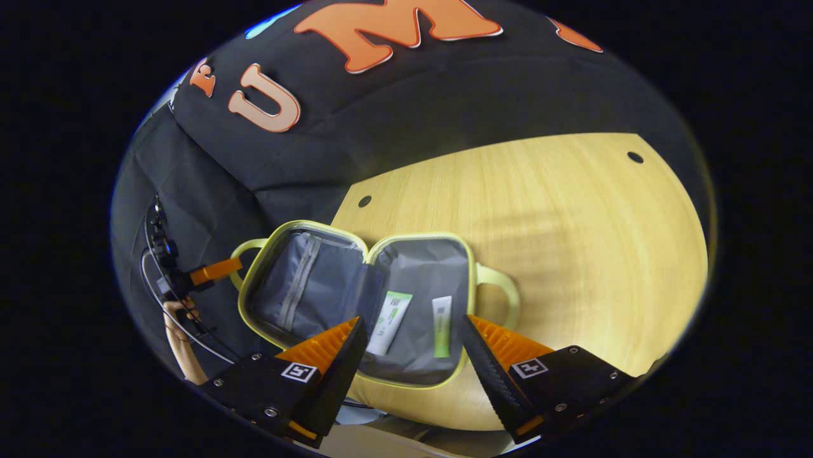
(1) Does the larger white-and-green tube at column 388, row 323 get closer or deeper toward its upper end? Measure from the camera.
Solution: deeper
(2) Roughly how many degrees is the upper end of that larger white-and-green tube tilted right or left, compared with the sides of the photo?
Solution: 22° right
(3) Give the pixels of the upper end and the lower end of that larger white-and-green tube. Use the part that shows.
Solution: column 401, row 291 and column 375, row 354
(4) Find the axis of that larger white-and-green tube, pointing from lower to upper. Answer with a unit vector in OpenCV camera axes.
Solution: [0.30, -0.72, 0.62]
